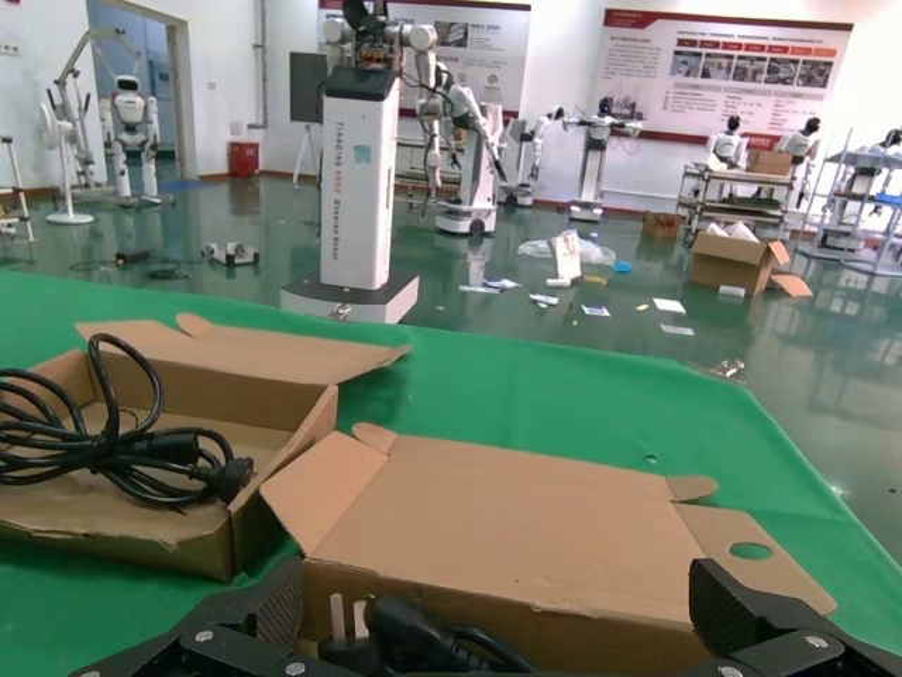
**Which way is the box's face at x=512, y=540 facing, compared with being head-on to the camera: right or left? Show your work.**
Normal (right, down, forward): x=0.12, y=-0.98, z=-0.16
Result: right

